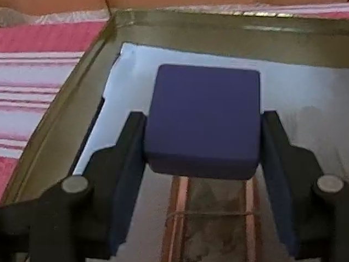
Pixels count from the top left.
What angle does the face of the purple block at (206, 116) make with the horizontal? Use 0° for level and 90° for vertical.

19 degrees

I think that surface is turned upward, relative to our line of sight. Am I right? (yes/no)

Yes

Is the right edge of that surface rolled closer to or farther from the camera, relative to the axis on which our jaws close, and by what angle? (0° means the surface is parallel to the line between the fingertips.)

2 degrees closer

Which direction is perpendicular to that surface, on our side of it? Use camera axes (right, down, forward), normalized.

(-0.09, -0.37, -0.93)

